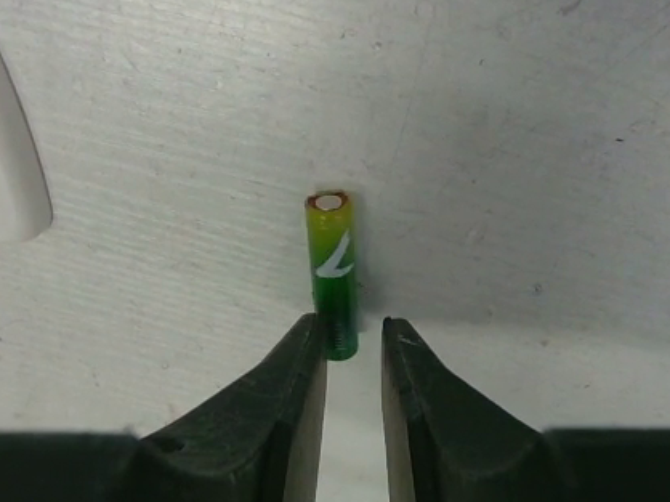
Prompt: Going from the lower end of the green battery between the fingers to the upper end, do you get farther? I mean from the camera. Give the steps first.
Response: Ends: upper [325, 191]; lower [342, 360]
Axis, lower to upper (right, down, forward): [-0.08, -0.82, -0.56]
Result: No

